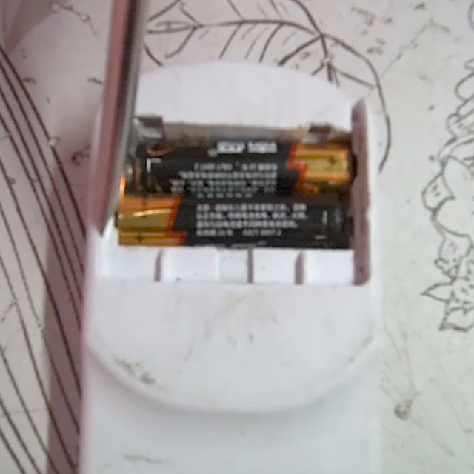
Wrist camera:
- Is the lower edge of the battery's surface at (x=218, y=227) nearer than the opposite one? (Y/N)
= Y
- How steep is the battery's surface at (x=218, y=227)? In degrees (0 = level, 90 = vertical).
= 2°.
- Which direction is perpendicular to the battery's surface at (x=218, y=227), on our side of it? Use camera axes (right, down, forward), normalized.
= x=0.01, y=-0.21, z=-0.98
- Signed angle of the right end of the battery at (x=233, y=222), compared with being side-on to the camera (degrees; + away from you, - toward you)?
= 0
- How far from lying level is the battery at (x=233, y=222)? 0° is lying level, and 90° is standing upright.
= 1°.
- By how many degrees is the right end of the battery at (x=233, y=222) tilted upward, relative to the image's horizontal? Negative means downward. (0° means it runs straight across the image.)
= -1
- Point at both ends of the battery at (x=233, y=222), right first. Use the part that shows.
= (x=350, y=225) and (x=115, y=220)
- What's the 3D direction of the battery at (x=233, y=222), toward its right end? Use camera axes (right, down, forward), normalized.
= x=1.00, y=0.02, z=0.02
